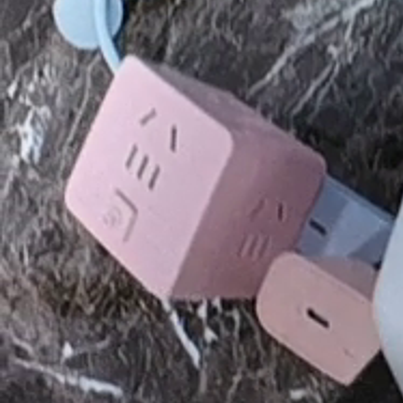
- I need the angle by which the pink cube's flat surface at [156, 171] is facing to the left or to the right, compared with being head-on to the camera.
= 42° left
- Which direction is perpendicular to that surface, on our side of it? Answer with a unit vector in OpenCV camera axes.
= [-0.62, -0.08, -0.78]
